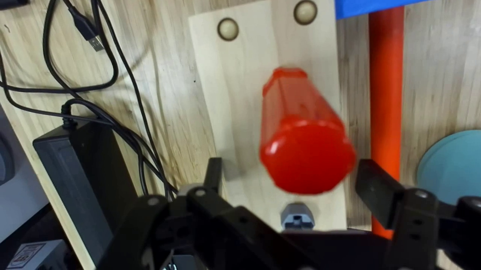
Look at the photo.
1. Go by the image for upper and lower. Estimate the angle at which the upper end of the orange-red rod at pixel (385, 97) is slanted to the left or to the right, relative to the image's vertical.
0 degrees.
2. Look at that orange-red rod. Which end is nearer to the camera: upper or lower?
The upper end.
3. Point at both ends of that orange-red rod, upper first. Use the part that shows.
(386, 9) and (385, 179)
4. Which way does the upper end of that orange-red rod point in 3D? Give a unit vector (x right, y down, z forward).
[-0.18, -0.92, -0.34]
